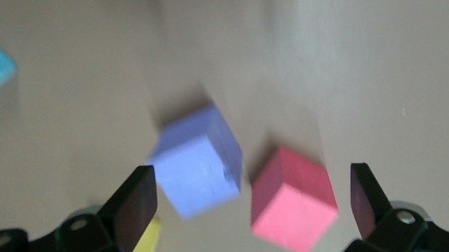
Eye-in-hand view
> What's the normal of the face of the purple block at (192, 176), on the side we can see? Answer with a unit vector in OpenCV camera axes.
(-0.08, 0.50, -0.86)
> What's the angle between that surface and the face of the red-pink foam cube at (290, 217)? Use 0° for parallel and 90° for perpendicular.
2°
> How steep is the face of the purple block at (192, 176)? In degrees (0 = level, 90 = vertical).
0°
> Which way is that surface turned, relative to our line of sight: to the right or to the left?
Left
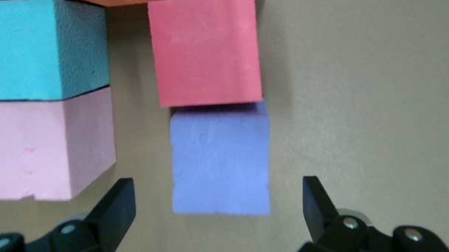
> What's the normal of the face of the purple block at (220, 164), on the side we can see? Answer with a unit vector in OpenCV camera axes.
(-0.06, 0.29, -0.96)
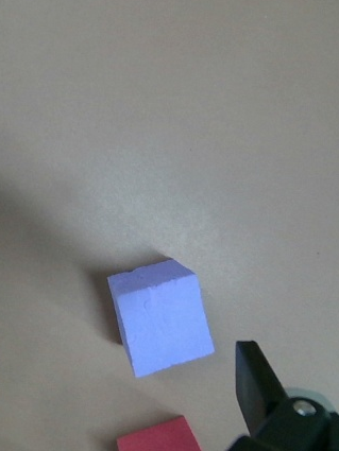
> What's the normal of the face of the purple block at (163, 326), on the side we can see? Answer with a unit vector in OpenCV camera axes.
(0.23, 0.05, -0.97)
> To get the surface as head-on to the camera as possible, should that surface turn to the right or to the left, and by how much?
Turn it left by 13°
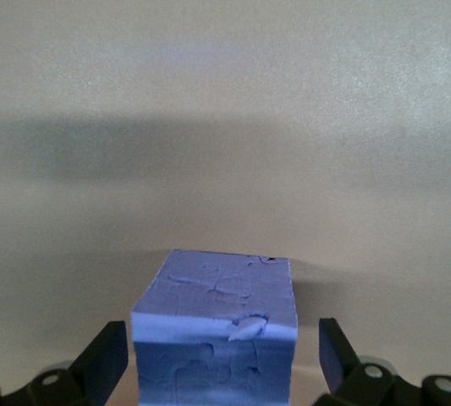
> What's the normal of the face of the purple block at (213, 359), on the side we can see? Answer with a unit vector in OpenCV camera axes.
(-0.10, 0.23, -0.97)
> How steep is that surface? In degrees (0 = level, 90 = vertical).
1°
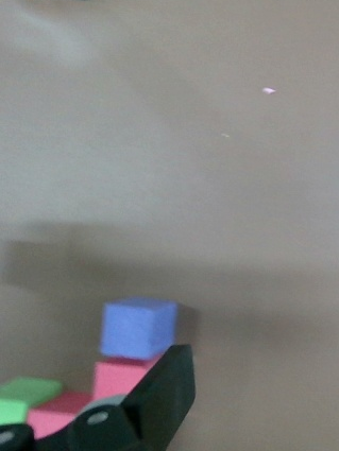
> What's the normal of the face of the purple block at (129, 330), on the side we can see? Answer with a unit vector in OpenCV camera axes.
(-0.42, -0.01, -0.91)
